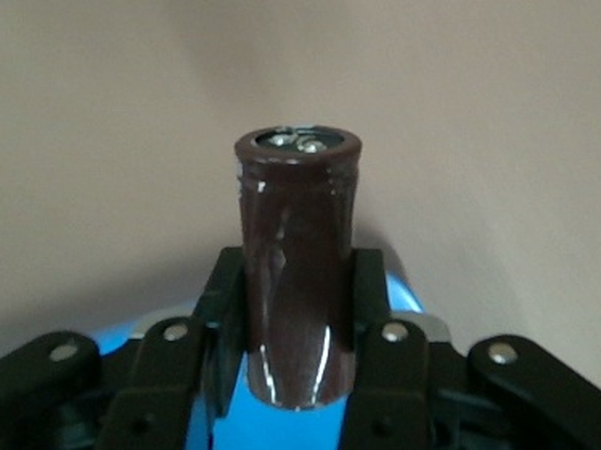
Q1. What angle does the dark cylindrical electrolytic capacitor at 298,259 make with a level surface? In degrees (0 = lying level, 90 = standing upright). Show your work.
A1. Ends: upper 292,126; lower 305,408
Axis, lower to upper (right, down, forward): [-0.05, -0.91, -0.40]
Up: [-0.07, 0.32, -0.94]
Result: 5°

